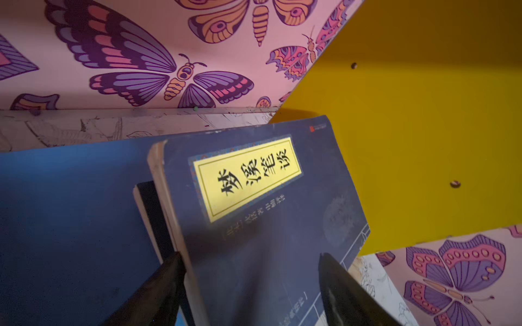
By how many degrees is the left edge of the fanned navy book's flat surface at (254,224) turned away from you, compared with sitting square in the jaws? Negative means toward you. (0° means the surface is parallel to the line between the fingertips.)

-37

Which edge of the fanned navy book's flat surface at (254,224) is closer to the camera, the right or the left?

The left edge

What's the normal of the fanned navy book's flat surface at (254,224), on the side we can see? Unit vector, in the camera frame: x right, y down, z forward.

[0.64, -0.25, -0.72]

